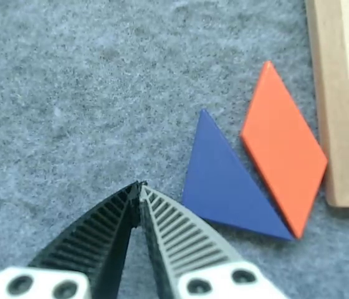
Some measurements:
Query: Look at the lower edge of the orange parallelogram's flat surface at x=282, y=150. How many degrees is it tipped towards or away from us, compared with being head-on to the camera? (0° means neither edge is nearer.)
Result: 3 deg towards
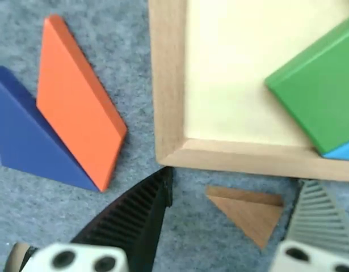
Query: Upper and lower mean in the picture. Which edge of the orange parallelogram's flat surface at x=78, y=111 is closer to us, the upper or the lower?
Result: Upper
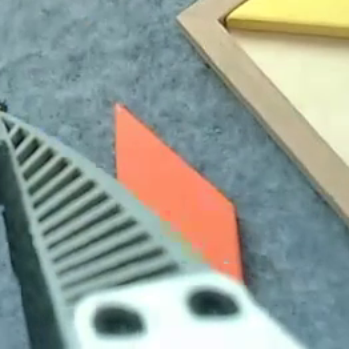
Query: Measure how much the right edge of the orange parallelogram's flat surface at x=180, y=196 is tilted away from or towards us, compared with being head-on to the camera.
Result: 5 deg towards
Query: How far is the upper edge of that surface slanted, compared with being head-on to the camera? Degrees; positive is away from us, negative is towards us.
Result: 7
